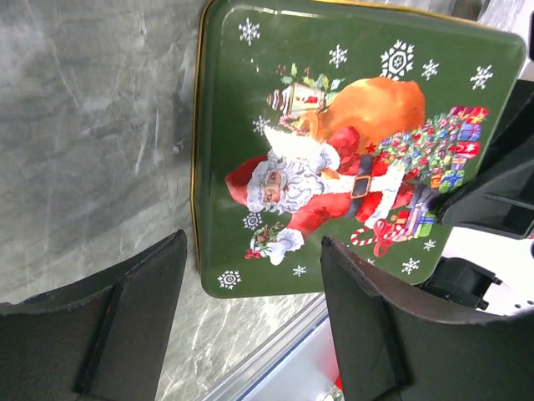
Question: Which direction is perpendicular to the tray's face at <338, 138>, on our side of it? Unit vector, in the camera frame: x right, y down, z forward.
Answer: x=0.25, y=0.49, z=-0.83

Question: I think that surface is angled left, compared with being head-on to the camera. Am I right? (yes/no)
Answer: No.

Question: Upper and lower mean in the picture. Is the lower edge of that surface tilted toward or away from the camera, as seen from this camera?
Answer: Away from the camera.

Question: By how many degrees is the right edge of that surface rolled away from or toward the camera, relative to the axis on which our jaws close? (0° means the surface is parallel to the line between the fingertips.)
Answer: 15° away from the camera.

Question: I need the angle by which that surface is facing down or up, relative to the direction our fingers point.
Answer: 20° up.

